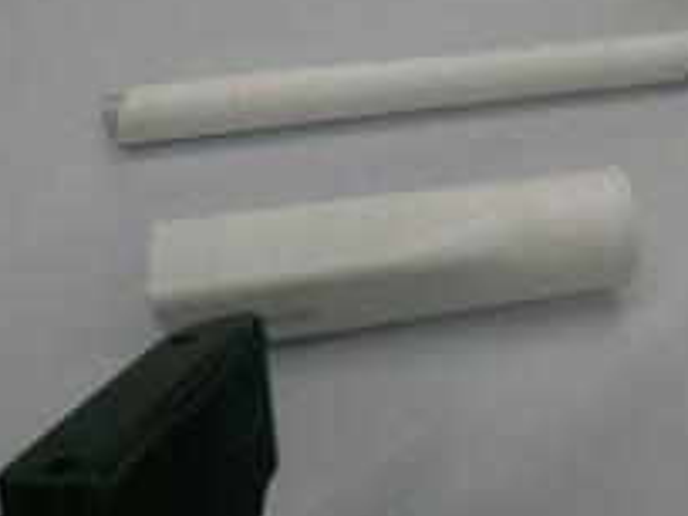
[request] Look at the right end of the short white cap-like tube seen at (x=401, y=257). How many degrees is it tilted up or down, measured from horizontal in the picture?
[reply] up by 5 degrees
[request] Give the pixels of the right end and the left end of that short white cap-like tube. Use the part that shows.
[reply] (x=635, y=235) and (x=147, y=281)
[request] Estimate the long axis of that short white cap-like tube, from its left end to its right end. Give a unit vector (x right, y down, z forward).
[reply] x=0.99, y=-0.10, z=-0.07
